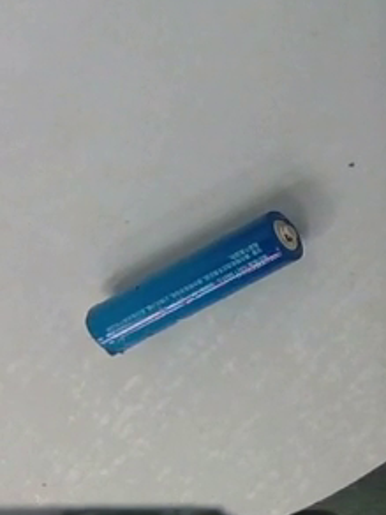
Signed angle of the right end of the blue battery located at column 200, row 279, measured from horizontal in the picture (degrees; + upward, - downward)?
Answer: 28
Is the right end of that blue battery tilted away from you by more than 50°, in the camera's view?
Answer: No
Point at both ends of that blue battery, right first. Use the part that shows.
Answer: column 297, row 229 and column 91, row 336
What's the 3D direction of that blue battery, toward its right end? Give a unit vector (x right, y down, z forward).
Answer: [0.76, -0.46, -0.46]
